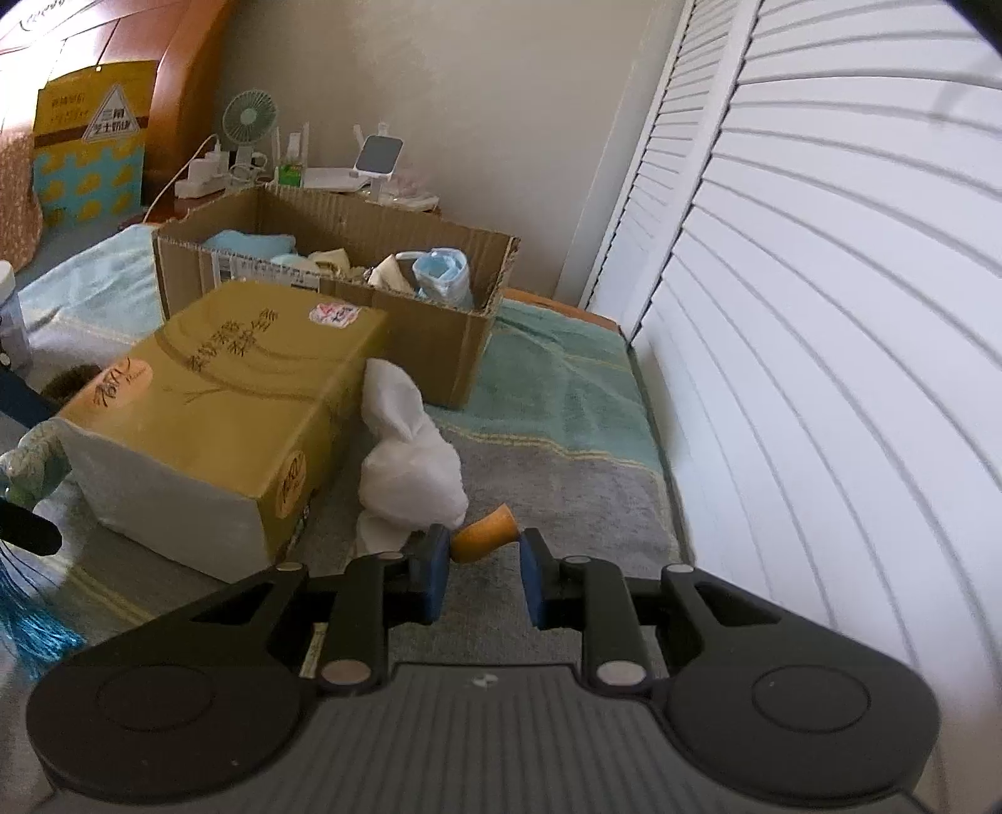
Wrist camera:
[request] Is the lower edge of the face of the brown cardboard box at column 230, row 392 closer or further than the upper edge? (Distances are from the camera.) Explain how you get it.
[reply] Normal (right, down, forward): [0.28, -0.76, -0.58]
Result: closer
